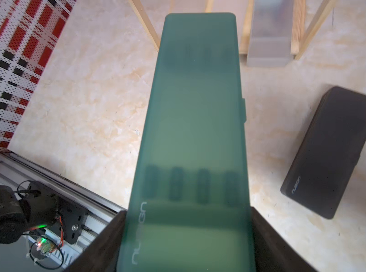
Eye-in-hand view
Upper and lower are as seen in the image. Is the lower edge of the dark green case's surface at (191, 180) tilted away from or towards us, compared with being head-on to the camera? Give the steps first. Normal (right, down, forward): (-0.05, -0.40, -0.91)
Result: towards
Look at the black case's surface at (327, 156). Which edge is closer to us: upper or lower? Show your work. Normal (right, down, forward): (-0.25, -0.26, -0.93)
Result: lower
